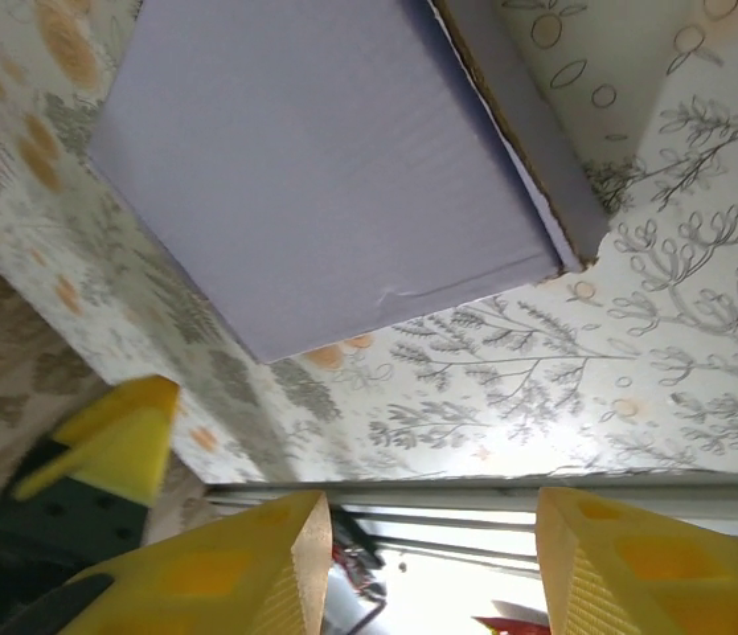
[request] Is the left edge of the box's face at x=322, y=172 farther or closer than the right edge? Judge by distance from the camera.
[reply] farther
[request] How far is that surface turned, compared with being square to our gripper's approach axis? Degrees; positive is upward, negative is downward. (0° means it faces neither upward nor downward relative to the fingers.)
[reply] -18
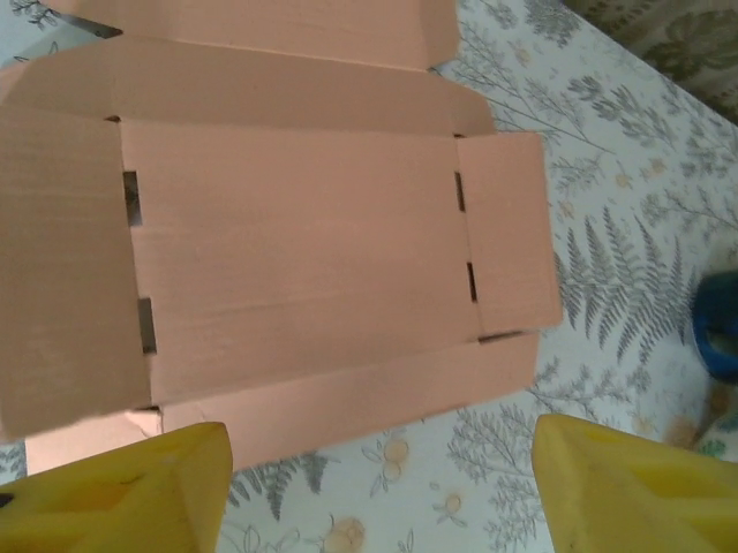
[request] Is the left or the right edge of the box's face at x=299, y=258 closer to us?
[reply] the left edge
